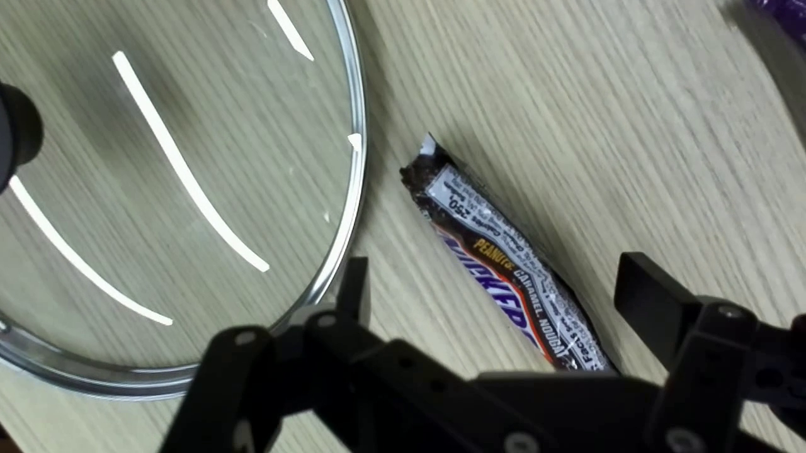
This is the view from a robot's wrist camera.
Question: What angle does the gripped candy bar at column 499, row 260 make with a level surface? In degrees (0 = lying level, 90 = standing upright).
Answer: 0 degrees.

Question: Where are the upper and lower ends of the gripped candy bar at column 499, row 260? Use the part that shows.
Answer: column 408, row 152 and column 601, row 381

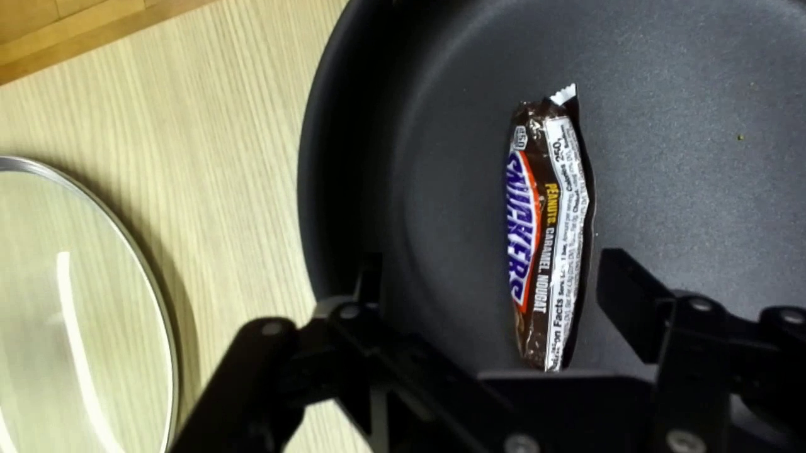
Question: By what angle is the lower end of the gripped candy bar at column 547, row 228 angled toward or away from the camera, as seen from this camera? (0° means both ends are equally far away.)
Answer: Away by 4 degrees.

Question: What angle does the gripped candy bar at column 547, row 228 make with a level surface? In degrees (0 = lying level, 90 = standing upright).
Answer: 3 degrees.

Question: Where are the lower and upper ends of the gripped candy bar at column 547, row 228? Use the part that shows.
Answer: column 544, row 370 and column 549, row 86

